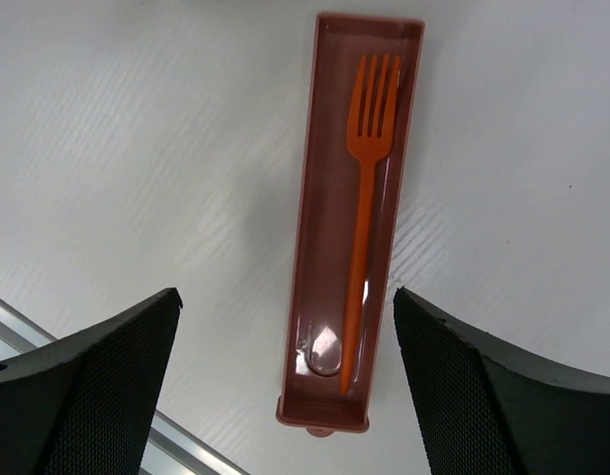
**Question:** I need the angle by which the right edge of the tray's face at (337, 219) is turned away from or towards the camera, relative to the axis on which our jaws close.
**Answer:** Towards by 5 deg.

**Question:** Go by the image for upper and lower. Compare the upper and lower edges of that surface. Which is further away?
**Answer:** Lower.

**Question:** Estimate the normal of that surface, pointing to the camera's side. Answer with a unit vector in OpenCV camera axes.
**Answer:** x=-0.04, y=0.21, z=-0.98

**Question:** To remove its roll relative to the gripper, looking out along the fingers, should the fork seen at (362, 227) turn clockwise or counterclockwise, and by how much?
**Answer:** Turn it counterclockwise by 4 deg.

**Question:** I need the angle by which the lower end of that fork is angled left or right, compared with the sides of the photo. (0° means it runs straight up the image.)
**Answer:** Left by 6 deg.

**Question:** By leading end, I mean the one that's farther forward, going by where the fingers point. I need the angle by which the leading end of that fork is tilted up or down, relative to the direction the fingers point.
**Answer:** Up by 52 deg.

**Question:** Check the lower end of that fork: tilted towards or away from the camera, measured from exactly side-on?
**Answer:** Away.

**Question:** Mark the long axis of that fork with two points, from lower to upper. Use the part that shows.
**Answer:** (344, 393) and (379, 54)

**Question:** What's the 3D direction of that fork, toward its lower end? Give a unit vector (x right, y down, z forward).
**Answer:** x=-0.07, y=0.98, z=0.20

